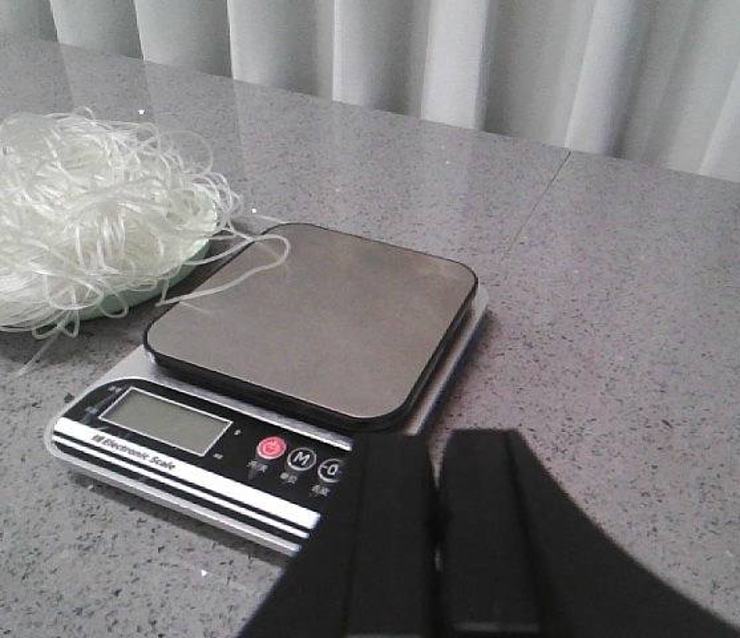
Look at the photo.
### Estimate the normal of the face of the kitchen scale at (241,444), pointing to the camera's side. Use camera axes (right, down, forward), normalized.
x=-0.02, y=-0.74, z=-0.68

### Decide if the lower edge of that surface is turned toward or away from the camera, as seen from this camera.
toward the camera

